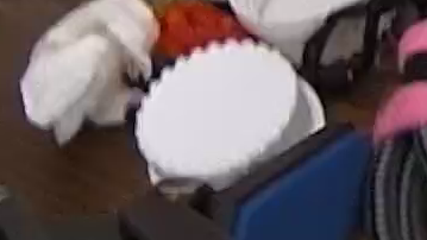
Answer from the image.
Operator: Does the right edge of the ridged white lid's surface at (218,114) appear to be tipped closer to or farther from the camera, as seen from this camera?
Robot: closer to the camera
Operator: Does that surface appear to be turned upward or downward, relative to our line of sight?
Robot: upward
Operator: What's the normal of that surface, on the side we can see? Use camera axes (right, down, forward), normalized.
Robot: [-0.38, -0.62, -0.69]
